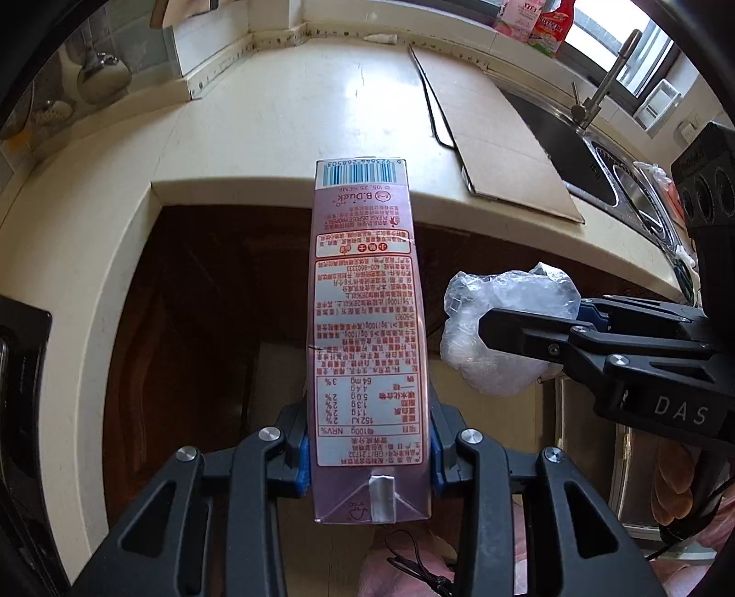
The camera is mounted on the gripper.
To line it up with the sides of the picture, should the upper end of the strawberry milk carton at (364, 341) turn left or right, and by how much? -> Turn it 1° right
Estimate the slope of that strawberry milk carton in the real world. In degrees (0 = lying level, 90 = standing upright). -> 6°
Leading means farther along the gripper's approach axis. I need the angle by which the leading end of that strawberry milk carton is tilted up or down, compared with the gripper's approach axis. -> 60° up
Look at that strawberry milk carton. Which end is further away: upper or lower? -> Upper
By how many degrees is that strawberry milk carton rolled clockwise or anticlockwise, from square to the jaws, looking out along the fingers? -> 1° anticlockwise
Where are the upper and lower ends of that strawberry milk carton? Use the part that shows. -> (361, 157) and (367, 523)
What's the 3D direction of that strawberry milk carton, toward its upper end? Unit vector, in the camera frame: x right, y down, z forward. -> [-0.02, -0.95, 0.30]
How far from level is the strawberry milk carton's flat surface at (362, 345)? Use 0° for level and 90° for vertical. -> 11°
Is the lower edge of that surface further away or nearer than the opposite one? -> Nearer
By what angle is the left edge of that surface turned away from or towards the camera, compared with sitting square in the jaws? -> 3° away
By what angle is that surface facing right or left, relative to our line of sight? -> 3° left
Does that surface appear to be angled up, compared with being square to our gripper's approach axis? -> Yes
